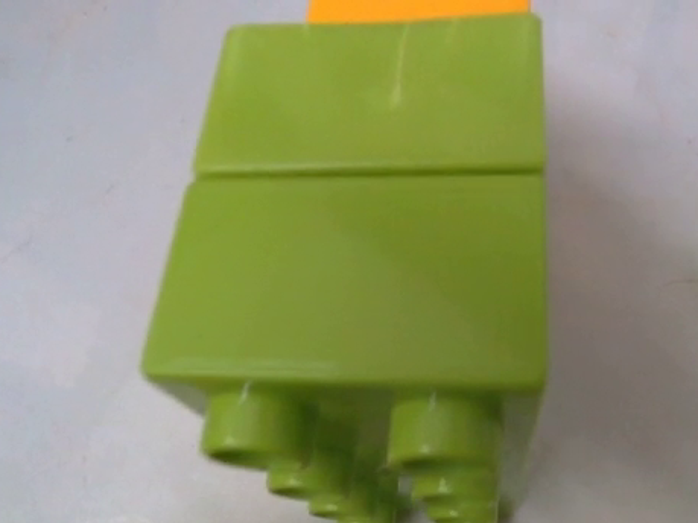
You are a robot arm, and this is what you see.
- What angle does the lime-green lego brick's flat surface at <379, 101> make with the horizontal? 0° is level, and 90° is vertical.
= 3°
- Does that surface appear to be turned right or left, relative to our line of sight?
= Left
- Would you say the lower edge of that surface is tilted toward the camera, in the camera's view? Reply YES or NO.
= YES
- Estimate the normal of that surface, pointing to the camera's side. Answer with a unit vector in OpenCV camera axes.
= [-0.23, -0.49, -0.84]
